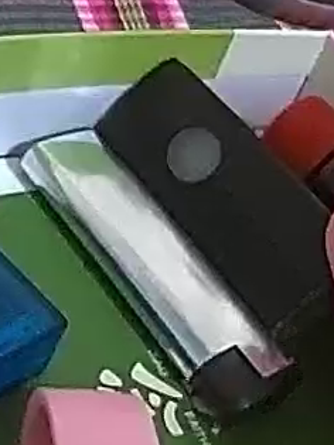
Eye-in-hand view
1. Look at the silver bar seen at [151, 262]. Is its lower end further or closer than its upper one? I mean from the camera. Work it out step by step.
Ends: lower [255, 389]; upper [42, 139]
Axis, upper to lower (right, down, forward): [0.62, 0.68, -0.39]
Result: closer
